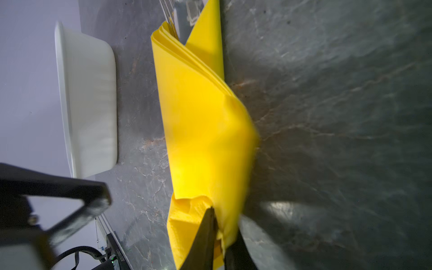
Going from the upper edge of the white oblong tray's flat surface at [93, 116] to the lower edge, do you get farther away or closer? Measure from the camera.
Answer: Farther away.
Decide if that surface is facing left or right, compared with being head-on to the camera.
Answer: Right.
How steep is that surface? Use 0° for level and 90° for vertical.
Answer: 81 degrees.
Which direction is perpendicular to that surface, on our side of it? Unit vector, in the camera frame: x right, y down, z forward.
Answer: (0.82, 0.26, -0.51)
